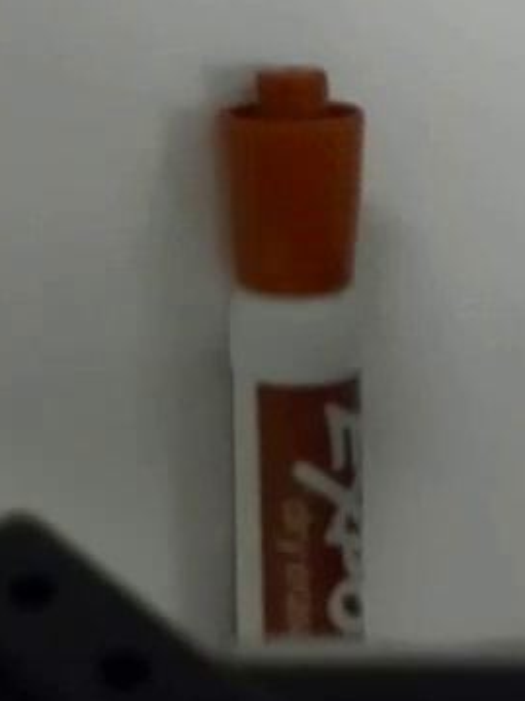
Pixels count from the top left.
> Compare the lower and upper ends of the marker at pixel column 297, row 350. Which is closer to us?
upper
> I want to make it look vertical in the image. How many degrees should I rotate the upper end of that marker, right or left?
0 degrees
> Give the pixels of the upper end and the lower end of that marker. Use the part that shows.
column 295, row 67 and column 299, row 646
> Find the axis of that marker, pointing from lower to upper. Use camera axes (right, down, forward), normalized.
[0.00, -0.95, -0.30]
